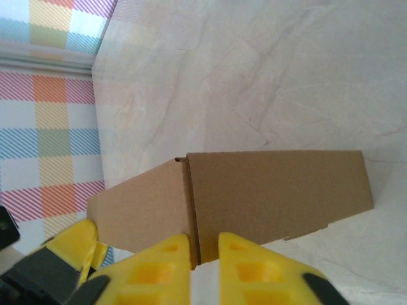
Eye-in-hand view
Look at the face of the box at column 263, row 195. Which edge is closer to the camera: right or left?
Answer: left
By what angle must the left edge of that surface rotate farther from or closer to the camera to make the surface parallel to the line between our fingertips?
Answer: turn it farther from the camera by 32°
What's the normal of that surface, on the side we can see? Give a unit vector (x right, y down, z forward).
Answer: [0.53, -0.20, -0.83]
